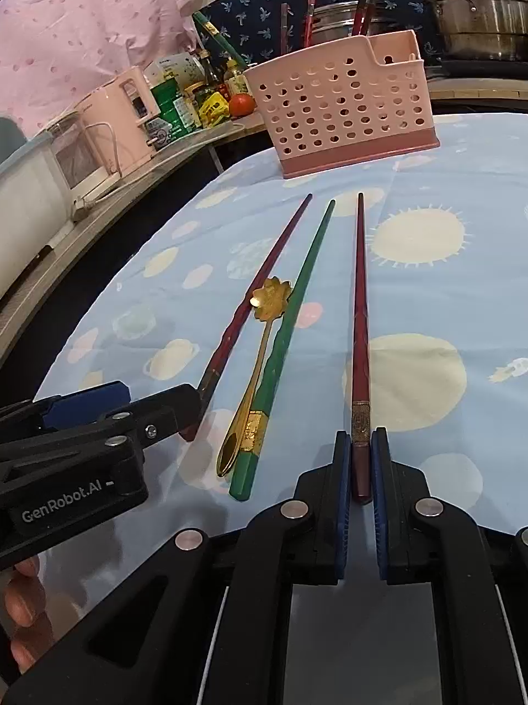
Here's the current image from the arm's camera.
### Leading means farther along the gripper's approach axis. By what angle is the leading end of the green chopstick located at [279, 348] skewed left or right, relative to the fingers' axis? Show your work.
Ends: upper [334, 200]; lower [237, 499]
Axis, lower to upper (right, down, forward): [0.27, -0.77, 0.58]
Fingers: [0.27, -0.24, 0.93]
Result: Right by 7°

